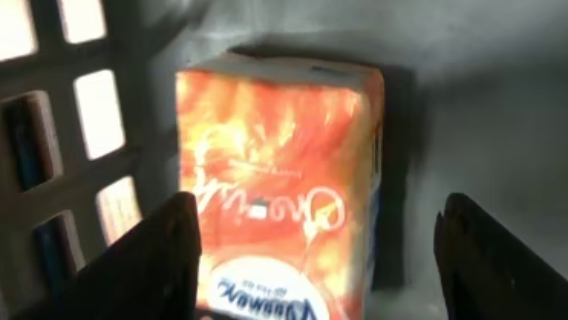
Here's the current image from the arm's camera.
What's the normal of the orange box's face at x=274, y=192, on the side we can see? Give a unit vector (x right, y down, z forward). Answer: x=-0.34, y=0.33, z=-0.88
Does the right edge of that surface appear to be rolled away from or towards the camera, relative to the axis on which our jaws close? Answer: Towards.
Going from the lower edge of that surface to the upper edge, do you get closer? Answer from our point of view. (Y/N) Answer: Y
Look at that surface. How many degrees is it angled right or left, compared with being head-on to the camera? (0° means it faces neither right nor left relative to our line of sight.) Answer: Left by 23 degrees.
